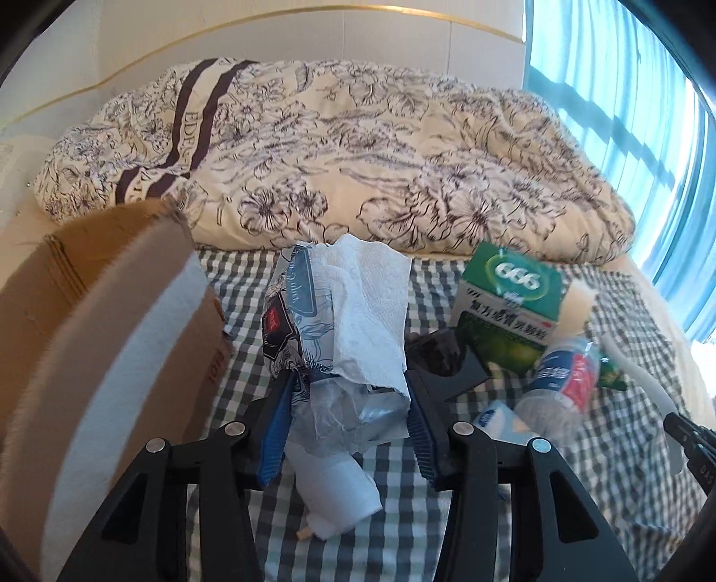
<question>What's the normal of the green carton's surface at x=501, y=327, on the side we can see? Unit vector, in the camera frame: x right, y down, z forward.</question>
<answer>(-0.58, 0.54, -0.61)</answer>
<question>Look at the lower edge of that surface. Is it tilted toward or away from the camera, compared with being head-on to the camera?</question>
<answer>away from the camera</answer>
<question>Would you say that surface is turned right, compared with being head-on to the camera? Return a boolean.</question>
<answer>false</answer>
